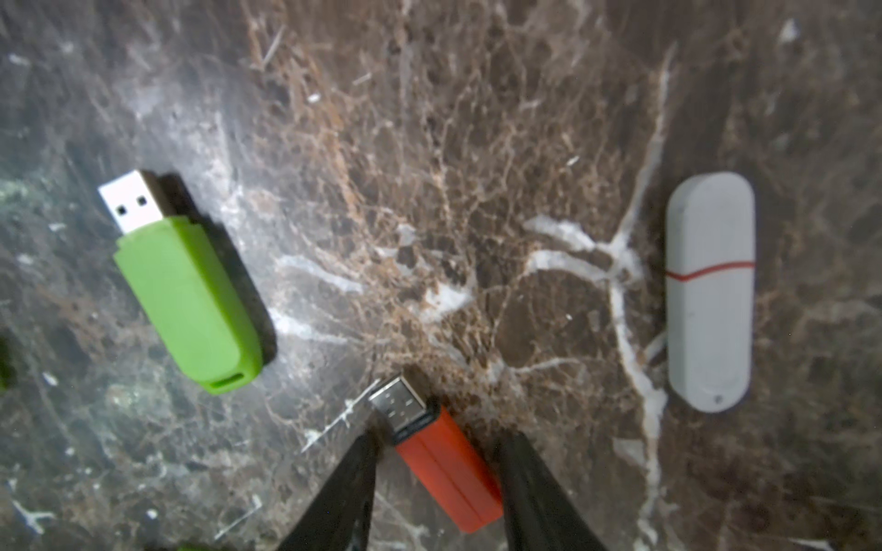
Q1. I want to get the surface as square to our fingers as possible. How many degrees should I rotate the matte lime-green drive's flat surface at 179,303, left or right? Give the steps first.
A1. Normal (right, down, forward): (-0.01, 0.24, -0.97)
Fingers: (0.01, -0.45, 0.89)
Result: 0 deg

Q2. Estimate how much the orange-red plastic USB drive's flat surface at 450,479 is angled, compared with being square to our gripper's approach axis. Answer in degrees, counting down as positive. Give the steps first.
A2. Normal (right, down, forward): (-0.02, 0.26, -0.97)
Fingers: (0.01, -0.45, 0.89)
Result: -12

